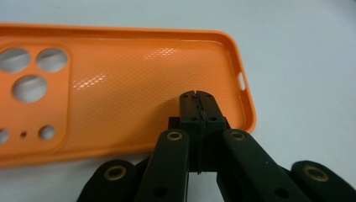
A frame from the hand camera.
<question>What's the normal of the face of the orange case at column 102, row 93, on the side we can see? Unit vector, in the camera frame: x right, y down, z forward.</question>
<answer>(0.21, -0.36, -0.91)</answer>
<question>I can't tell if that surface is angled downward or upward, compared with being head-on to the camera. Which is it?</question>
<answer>Up.</answer>
